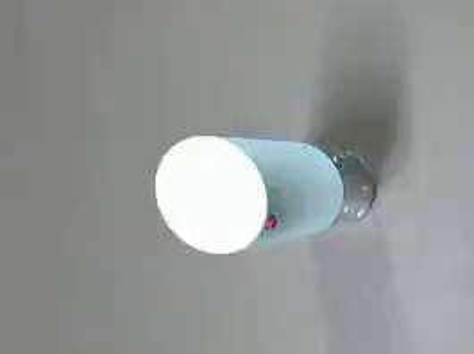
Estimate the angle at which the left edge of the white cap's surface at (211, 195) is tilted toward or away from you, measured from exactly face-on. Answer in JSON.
{"direction": "away", "degrees": 29}
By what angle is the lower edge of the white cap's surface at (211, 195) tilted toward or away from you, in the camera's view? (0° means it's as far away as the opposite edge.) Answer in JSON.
{"direction": "away", "degrees": 4}
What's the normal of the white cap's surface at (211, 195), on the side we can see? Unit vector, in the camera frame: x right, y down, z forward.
[-0.46, 0.04, -0.89]
